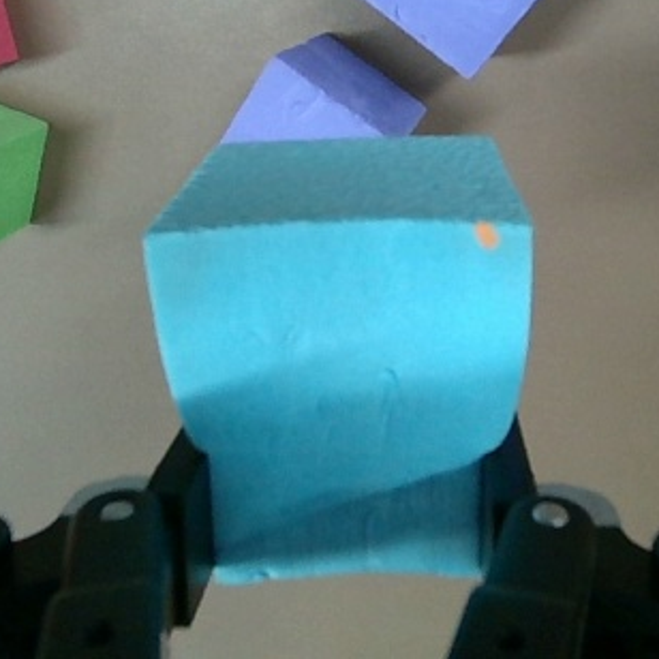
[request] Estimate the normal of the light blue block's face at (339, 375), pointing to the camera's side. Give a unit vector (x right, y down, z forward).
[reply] (-0.07, 0.47, -0.88)
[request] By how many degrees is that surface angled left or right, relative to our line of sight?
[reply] Left by 4 degrees
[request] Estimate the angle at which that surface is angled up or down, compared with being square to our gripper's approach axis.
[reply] Down by 11 degrees
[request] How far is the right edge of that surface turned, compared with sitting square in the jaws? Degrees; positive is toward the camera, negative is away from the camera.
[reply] -1
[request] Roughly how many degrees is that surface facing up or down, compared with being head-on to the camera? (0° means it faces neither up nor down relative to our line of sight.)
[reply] Down by 31 degrees
